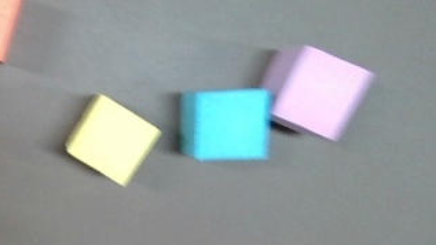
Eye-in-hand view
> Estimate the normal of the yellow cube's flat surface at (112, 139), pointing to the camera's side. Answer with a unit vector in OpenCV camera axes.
[0.28, 0.03, -0.96]
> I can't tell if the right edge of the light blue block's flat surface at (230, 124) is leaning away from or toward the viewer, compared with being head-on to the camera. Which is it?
away
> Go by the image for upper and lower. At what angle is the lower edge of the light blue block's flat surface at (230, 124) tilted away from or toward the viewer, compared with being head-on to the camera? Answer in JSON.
{"direction": "away", "degrees": 3}
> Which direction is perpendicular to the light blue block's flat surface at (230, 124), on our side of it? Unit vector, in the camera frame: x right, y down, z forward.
[0.27, 0.05, -0.96]
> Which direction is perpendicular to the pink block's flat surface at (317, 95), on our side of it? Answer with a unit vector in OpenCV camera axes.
[0.25, 0.06, -0.97]
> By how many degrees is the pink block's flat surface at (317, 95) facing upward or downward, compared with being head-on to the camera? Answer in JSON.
{"direction": "down", "degrees": 2}
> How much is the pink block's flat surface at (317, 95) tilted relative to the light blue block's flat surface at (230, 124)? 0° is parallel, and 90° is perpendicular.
1 degree
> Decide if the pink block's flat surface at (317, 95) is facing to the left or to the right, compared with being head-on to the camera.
right
